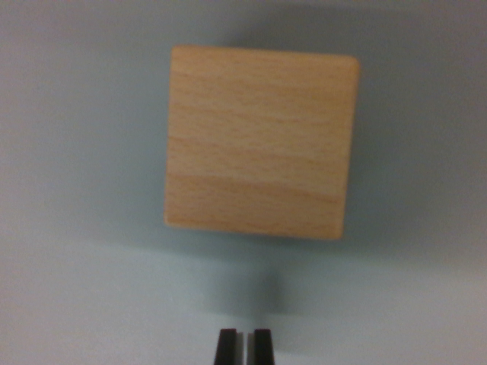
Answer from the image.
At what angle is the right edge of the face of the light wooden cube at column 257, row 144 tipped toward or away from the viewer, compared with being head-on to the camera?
toward the viewer by 2°
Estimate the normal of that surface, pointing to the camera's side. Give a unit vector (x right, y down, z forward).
(-0.06, 0.11, -0.99)
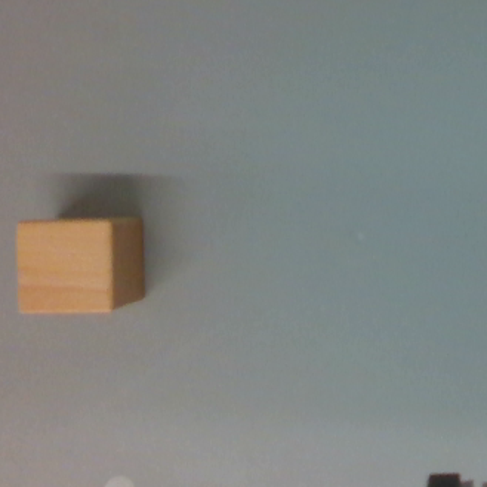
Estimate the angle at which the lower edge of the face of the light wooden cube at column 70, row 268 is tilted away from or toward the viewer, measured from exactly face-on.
away from the viewer by 6°
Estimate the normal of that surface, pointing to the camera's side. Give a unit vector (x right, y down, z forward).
(-0.25, 0.07, -0.97)
